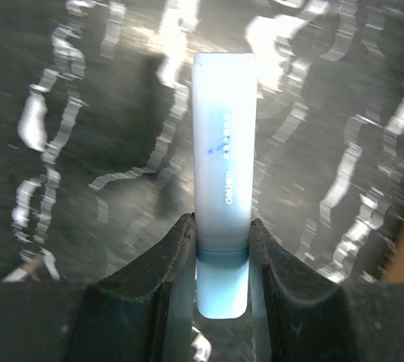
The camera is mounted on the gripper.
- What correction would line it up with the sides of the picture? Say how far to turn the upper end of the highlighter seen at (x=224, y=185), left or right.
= Turn it left by 1°.
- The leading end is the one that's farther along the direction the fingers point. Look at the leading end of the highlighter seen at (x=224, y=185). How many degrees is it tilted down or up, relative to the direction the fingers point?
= Up by 61°.
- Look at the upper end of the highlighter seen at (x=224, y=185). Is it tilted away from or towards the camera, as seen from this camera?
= Towards.
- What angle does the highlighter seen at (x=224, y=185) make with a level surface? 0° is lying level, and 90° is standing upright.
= 0°.
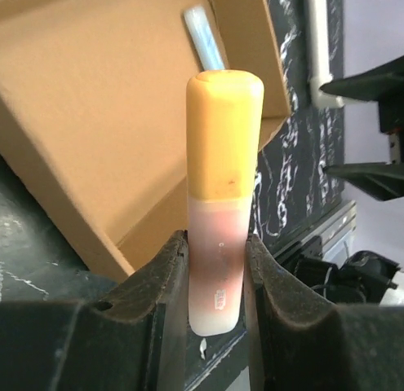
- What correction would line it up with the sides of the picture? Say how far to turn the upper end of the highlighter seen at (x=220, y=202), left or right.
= Turn it left by 3°.
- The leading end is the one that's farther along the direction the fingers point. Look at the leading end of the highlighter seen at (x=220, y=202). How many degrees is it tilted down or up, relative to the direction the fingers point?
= Up by 72°.
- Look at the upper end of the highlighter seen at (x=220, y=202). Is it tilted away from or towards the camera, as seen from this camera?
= Towards.
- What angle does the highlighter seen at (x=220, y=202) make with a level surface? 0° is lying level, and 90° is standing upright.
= 16°.
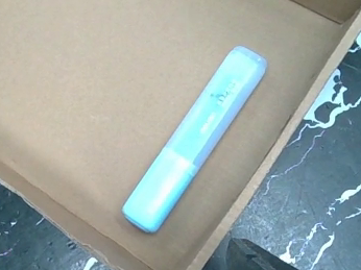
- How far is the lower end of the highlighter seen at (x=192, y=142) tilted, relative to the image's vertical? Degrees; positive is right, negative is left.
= -34
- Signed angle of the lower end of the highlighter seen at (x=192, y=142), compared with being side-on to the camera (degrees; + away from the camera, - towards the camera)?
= -12
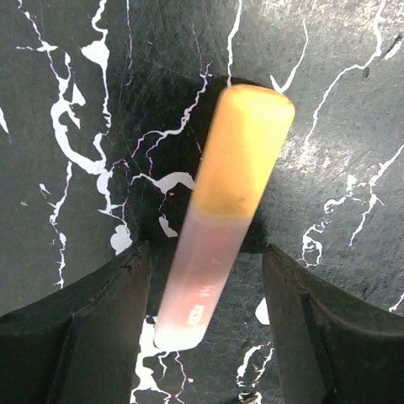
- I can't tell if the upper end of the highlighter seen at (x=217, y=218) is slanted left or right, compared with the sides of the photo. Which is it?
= Right.
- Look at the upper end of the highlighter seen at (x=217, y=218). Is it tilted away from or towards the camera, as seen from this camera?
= Towards.
